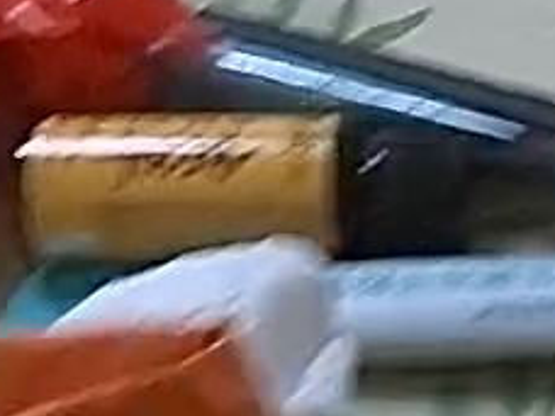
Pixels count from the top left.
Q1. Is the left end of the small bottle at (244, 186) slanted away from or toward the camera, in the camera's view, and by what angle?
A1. 6° away.

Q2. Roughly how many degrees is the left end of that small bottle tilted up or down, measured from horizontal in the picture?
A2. 0°.

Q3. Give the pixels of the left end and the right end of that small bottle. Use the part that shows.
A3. (17, 185) and (471, 186)

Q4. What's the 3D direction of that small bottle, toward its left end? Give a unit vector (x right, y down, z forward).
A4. [-1.00, 0.00, 0.08]

